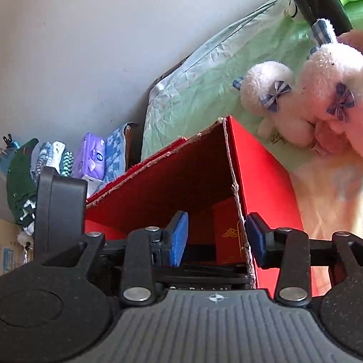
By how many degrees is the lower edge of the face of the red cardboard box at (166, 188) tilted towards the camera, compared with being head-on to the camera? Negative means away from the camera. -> -60
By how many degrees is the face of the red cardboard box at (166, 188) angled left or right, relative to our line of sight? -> 3 degrees left
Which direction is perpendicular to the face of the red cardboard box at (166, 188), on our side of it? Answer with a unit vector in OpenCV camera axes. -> [0.01, 0.85, -0.52]
